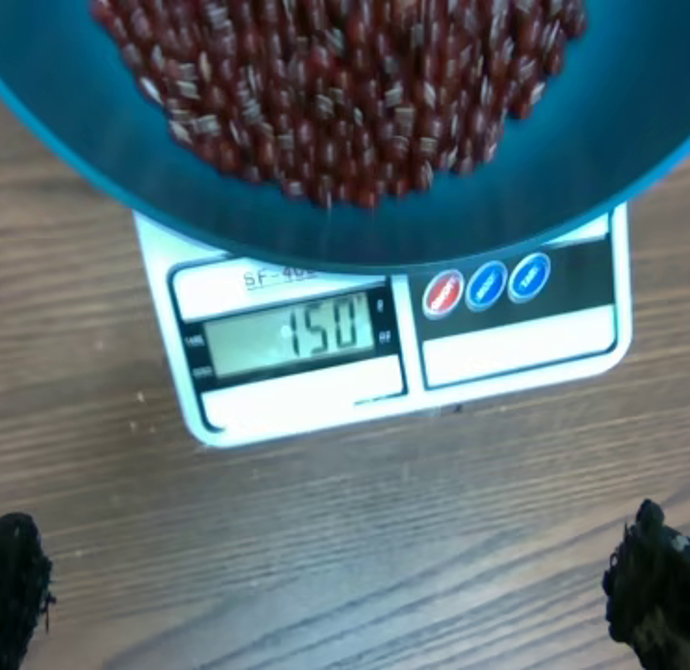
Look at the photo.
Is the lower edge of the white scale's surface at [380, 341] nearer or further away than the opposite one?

Further away

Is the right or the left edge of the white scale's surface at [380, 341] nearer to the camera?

Left

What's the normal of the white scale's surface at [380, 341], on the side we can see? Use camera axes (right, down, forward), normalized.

x=0.09, y=0.25, z=-0.96

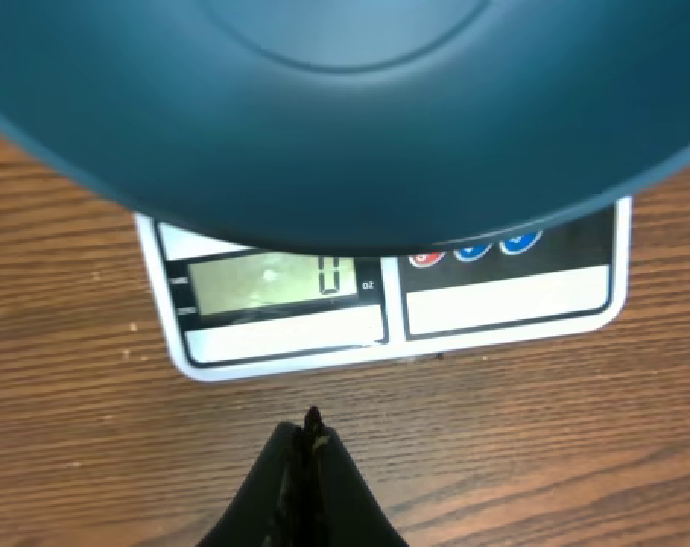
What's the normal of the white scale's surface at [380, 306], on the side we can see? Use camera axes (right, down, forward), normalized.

x=0.06, y=0.31, z=-0.95

